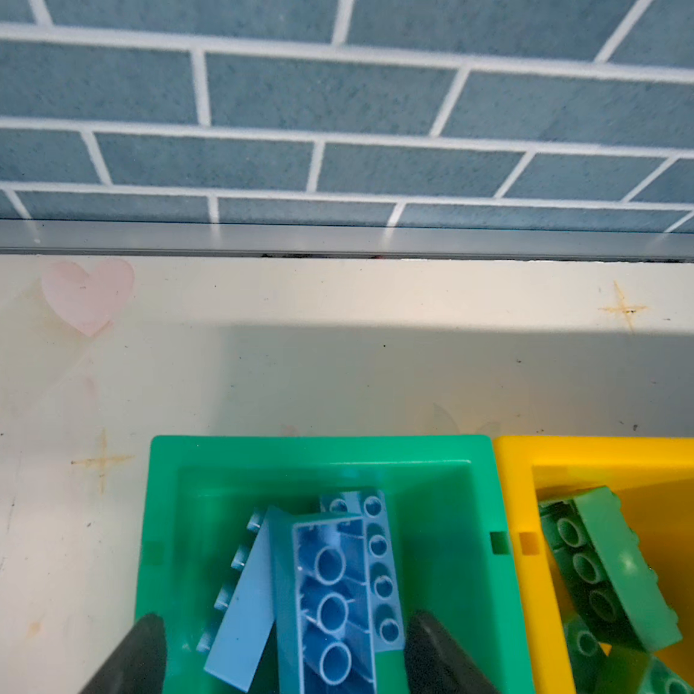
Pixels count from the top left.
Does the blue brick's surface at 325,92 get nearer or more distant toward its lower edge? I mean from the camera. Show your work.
Normal (right, down, forward): [0.09, 0.92, -0.39]
Result: More distant
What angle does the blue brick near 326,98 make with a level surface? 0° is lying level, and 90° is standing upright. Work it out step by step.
Ends: left 208,91; right 446,104
Axis, right to left (right, down, forward): [-0.97, -0.01, -0.24]
Up: [0.21, -0.41, -0.89]
Result: 1°
